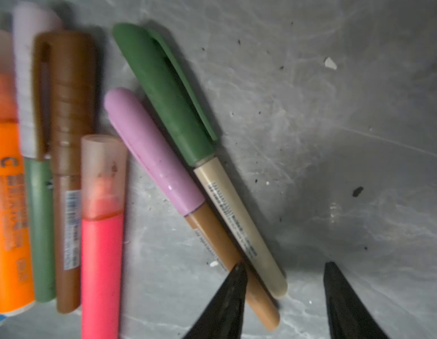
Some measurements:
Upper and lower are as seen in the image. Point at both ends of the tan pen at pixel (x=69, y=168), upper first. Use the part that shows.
(x=74, y=29) and (x=63, y=314)
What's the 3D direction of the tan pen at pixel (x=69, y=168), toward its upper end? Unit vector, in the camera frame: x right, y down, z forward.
x=0.19, y=-0.93, z=-0.33
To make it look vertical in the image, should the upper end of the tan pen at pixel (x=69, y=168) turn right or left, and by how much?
turn it 2° left
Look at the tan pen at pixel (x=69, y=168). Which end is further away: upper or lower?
lower
